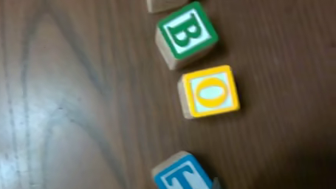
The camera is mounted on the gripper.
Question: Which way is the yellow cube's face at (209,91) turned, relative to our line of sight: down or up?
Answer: Up.

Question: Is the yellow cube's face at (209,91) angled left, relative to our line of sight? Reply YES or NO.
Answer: NO

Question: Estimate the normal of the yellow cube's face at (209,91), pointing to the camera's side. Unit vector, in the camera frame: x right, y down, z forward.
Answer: (0.08, -0.15, -0.99)

